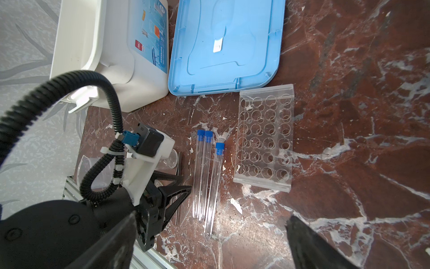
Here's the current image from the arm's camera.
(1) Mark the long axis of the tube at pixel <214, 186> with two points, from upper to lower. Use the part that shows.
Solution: <220, 142> and <206, 237>
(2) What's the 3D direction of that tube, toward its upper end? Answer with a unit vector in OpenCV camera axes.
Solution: (0.16, -0.98, 0.08)
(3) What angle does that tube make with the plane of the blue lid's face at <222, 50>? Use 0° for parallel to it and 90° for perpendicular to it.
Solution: 1°.
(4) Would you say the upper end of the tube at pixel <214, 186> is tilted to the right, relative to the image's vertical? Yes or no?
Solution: Yes.
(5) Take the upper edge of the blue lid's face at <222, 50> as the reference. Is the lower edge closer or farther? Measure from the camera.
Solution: Closer.
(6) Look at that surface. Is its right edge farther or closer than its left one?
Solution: Closer.
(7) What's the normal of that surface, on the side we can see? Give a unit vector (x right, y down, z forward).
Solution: (-0.49, -0.13, -0.86)
